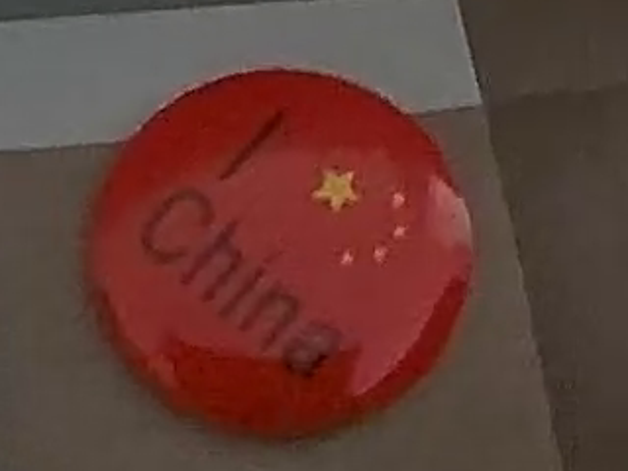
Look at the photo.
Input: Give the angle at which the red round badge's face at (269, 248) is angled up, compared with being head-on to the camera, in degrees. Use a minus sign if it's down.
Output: 15
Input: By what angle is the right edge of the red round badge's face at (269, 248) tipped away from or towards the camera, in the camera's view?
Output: 1 degree away.
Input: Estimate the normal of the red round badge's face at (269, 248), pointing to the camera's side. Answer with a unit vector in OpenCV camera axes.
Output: (0.06, -0.27, -0.96)
